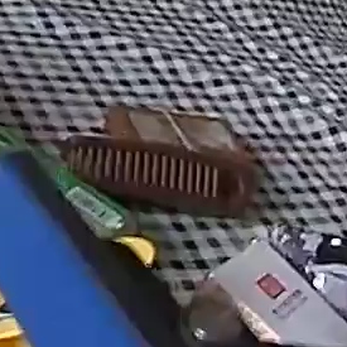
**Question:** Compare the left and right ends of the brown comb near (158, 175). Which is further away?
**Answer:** right

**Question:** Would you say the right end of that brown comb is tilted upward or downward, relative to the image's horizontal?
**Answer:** down

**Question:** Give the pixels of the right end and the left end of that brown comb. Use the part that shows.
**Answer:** (255, 194) and (59, 154)

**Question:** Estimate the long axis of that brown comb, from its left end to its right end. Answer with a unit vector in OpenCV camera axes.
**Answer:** [0.88, 0.20, 0.43]

